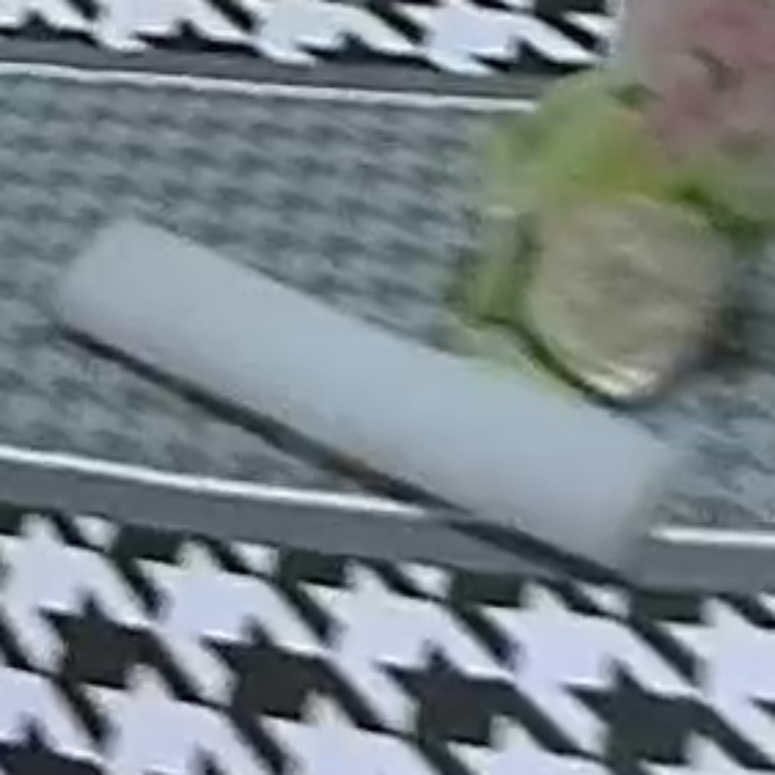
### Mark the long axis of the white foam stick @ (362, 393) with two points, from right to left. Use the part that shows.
(658, 516) and (71, 258)

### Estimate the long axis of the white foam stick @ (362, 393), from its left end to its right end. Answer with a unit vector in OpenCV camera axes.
(0.81, 0.35, -0.48)

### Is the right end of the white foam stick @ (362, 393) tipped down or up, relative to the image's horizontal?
Down.

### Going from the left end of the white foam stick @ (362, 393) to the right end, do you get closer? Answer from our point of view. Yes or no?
Yes.

